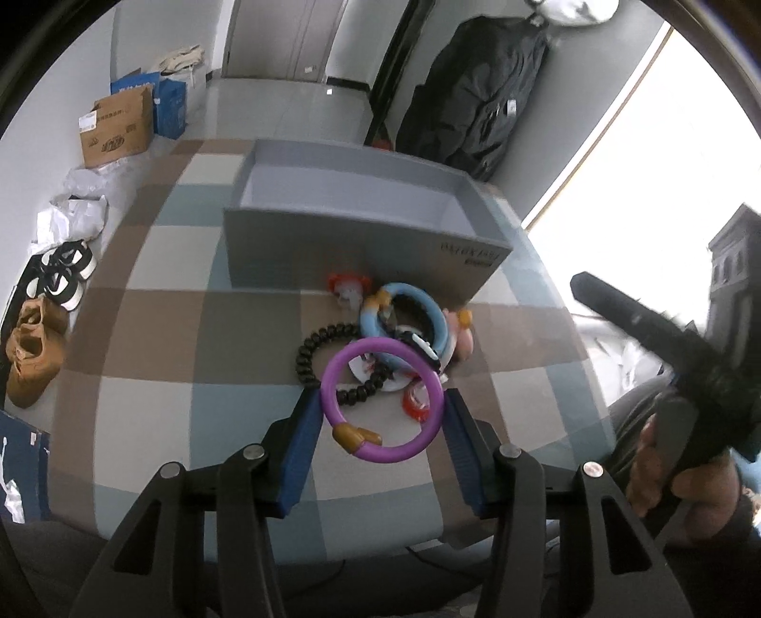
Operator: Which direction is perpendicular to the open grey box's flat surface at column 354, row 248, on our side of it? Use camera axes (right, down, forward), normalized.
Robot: [0.12, 0.82, -0.56]
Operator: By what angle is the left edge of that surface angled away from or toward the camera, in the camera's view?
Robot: Toward the camera by 5 degrees.
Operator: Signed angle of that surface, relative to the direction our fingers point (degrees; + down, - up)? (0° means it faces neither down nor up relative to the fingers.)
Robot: 43
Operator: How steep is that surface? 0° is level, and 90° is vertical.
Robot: 89 degrees.
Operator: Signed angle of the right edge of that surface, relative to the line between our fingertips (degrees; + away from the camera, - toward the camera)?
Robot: 7
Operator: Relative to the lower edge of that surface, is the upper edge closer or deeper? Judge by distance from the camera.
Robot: Closer.
